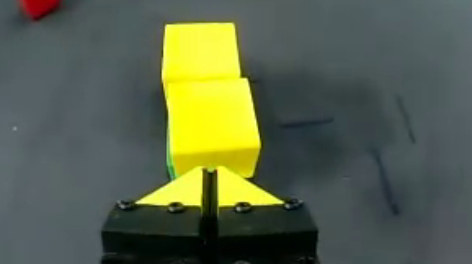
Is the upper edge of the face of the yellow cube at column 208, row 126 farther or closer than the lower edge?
Farther

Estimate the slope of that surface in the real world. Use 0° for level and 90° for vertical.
9°

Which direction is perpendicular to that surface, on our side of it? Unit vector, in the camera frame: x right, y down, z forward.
(-0.02, -0.60, -0.80)

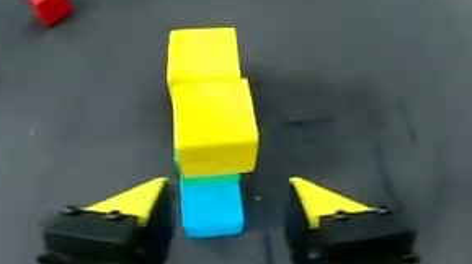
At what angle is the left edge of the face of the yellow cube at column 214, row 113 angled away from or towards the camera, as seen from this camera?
Away from the camera by 3°

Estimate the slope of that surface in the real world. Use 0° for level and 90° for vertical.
4°

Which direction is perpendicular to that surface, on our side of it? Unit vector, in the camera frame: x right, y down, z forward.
(0.00, -0.43, -0.90)

